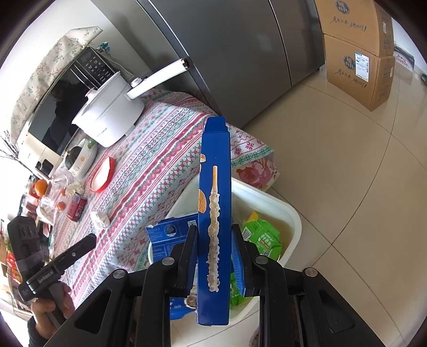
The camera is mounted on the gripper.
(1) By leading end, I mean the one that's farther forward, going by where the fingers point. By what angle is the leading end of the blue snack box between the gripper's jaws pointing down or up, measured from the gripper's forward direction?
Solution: up by 60 deg
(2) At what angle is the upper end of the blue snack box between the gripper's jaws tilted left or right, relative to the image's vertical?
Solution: right by 1 deg
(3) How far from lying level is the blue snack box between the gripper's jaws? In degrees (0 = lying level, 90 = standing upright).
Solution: 9 deg
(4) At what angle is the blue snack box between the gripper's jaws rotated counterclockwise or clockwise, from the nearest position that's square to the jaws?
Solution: clockwise by 1 deg
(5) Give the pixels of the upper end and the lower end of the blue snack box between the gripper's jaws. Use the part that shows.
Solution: (216, 116) and (212, 325)
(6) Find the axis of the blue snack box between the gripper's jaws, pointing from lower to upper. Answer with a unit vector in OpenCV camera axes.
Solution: [0.02, -0.94, 0.35]
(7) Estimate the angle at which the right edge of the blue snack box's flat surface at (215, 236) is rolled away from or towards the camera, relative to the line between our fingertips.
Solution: towards by 3 deg
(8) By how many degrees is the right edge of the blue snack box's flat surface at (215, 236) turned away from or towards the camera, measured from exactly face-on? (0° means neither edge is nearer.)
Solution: towards by 2 deg
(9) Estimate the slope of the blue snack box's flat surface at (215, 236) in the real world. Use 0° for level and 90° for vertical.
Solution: 22 deg
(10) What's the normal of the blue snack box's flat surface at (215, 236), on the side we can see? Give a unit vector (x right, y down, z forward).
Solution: [-0.05, -0.35, -0.94]
